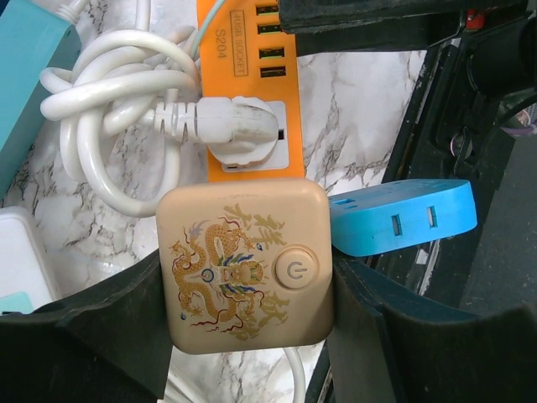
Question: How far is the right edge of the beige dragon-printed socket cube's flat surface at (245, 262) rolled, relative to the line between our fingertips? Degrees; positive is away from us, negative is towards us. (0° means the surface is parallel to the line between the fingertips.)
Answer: 3

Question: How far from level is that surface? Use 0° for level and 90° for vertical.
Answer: 15 degrees

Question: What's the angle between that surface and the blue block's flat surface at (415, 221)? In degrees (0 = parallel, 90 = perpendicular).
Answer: 5 degrees

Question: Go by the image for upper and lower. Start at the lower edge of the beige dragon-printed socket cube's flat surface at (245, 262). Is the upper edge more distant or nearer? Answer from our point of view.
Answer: nearer

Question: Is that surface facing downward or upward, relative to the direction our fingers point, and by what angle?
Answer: 45 degrees up

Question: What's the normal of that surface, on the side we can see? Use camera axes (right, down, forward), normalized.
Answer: (0.04, 0.08, -1.00)

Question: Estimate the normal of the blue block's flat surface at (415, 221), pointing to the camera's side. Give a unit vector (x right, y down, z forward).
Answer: (-0.01, 0.01, -1.00)

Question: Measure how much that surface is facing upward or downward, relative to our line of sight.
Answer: 4 degrees down

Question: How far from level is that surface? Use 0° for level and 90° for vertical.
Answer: 18 degrees

